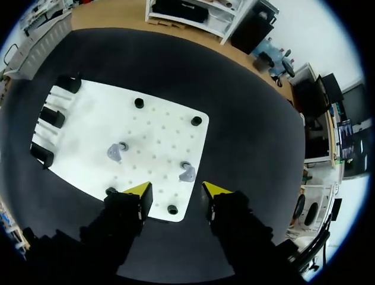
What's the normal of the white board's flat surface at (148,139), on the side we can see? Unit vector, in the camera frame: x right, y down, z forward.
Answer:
[0.27, -0.15, -0.95]
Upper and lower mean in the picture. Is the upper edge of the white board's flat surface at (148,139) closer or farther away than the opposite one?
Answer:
Farther away.
